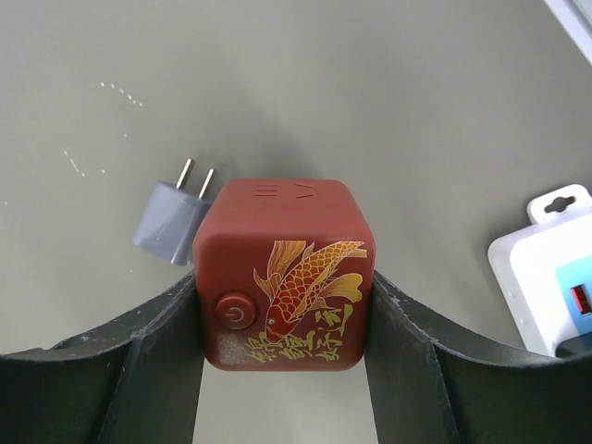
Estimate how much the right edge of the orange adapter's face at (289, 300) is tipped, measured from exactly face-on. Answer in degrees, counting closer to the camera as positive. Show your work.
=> Normal (right, down, forward): x=0.00, y=0.29, z=-0.96
Result: 1
